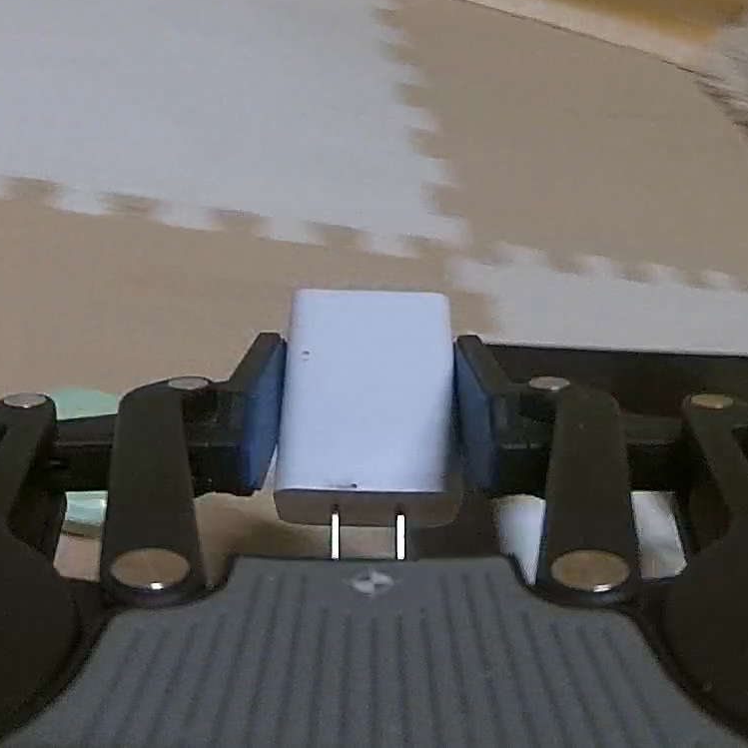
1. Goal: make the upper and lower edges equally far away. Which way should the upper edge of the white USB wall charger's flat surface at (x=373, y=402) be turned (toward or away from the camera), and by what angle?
turn it 31° toward the camera
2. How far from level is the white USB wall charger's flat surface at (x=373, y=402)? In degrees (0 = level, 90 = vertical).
15°
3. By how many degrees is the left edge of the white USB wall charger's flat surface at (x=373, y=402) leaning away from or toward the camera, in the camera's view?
4° toward
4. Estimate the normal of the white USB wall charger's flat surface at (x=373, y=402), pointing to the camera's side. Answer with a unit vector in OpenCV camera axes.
[0.06, -0.54, -0.84]
